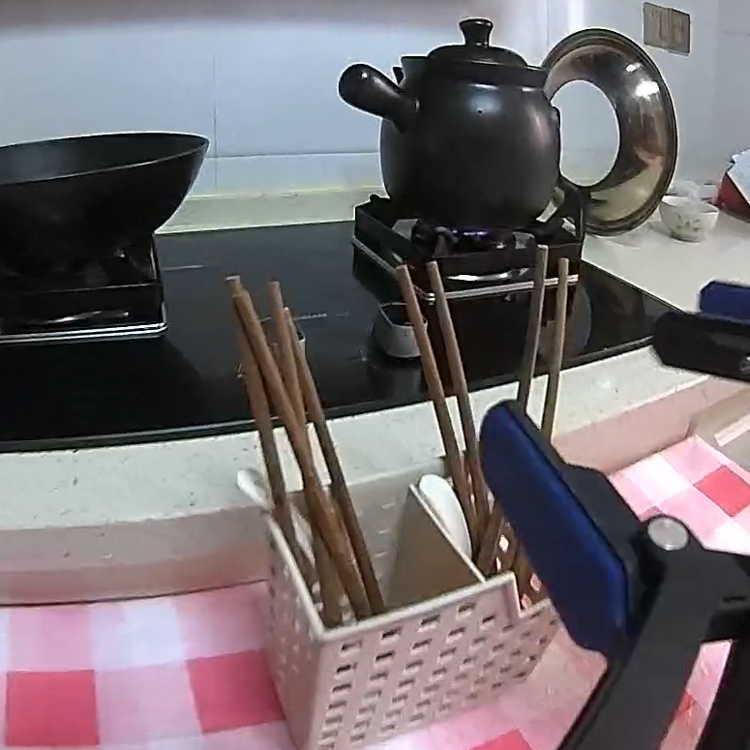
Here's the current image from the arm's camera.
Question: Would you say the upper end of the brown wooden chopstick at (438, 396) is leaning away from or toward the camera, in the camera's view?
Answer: Toward

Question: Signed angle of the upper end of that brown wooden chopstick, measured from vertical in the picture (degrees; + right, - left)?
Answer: -15

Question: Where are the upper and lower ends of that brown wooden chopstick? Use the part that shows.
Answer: (399, 265) and (470, 527)

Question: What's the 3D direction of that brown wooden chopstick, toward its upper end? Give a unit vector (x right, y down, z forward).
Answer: x=-0.29, y=-0.88, z=-0.39

